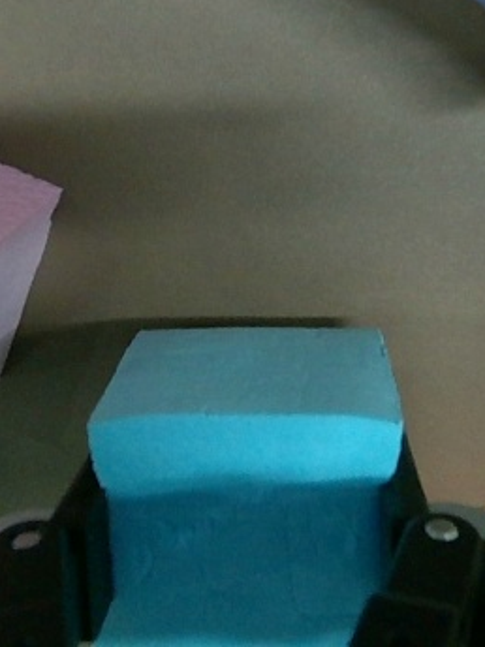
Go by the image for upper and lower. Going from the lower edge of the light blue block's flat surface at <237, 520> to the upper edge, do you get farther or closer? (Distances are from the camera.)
Closer

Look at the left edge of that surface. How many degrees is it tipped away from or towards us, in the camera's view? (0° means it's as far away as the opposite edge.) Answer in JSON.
{"direction": "away", "degrees": 6}

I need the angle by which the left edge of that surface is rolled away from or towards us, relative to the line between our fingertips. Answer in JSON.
{"direction": "away", "degrees": 1}

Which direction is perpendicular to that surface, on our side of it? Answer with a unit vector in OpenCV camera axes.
[-0.09, 0.25, -0.96]

